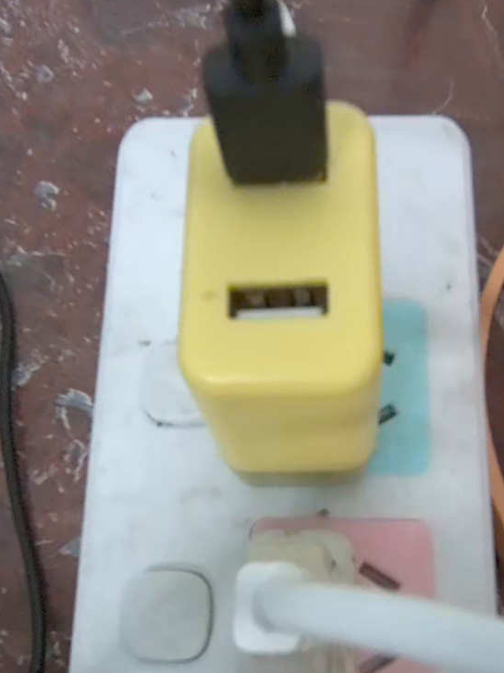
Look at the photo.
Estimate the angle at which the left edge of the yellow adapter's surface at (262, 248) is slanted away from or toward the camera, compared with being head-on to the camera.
away by 7 degrees
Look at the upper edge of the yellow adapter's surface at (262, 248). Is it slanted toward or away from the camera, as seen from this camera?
away
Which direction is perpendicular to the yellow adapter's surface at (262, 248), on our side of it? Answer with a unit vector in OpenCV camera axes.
x=-0.12, y=-0.42, z=-0.90
